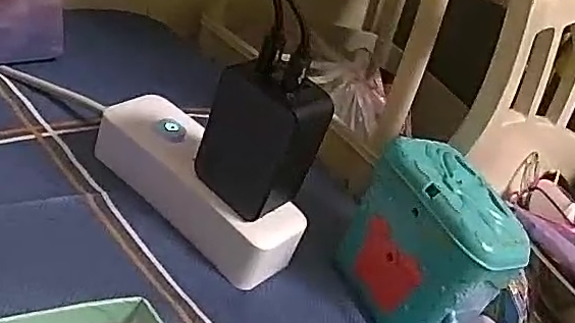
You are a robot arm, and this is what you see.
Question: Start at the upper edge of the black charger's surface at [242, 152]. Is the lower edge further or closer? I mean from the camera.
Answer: Further.

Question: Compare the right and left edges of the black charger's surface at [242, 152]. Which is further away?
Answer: Left.

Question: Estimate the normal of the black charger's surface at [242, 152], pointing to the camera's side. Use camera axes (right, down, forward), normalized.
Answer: x=-0.49, y=0.31, z=-0.82

